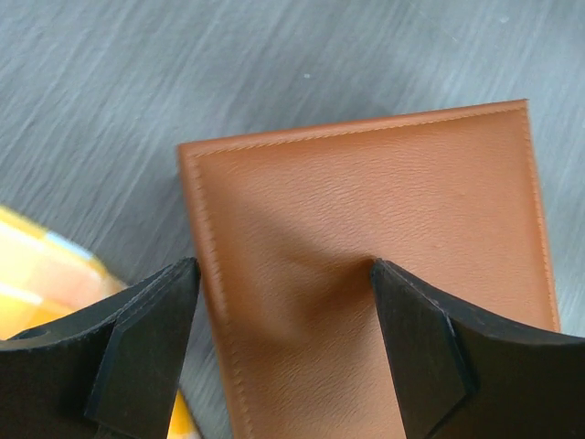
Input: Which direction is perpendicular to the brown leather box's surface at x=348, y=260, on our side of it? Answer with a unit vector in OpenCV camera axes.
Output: x=0.24, y=0.02, z=-0.97
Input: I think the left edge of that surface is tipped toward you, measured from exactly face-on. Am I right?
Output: Yes.
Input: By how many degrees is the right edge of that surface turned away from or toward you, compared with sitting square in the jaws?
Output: Away by 14 degrees.
